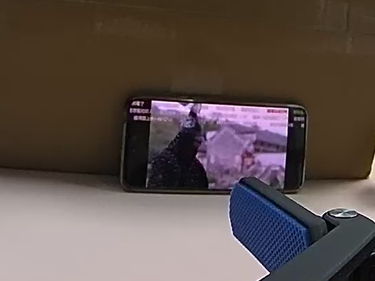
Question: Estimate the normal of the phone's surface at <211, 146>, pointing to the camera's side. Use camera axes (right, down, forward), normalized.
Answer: x=0.29, y=0.03, z=-0.96

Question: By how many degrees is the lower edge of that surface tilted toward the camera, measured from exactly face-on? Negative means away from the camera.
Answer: -2

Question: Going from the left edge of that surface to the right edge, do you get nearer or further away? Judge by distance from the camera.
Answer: further away

